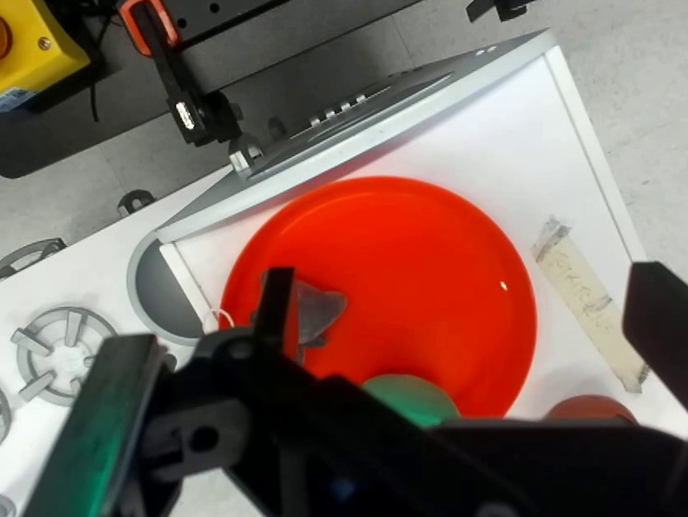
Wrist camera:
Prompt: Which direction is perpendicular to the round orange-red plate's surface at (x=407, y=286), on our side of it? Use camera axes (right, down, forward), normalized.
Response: x=-0.03, y=0.27, z=-0.96

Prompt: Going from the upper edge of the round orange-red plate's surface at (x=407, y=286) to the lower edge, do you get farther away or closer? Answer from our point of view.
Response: Farther away.

